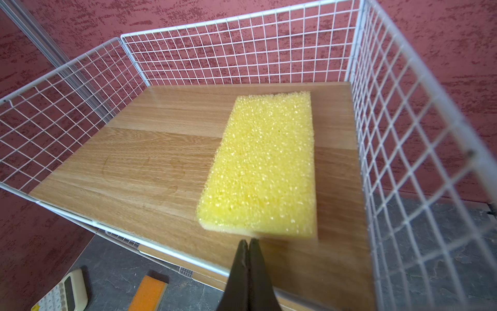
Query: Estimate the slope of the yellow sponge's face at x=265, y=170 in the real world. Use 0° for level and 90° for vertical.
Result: 2°
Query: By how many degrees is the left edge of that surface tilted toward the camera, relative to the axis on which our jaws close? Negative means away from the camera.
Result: -11
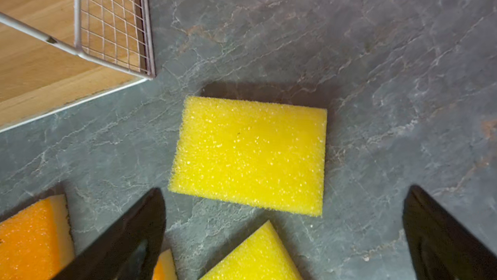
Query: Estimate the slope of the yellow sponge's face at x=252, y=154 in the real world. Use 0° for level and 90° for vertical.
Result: 1°
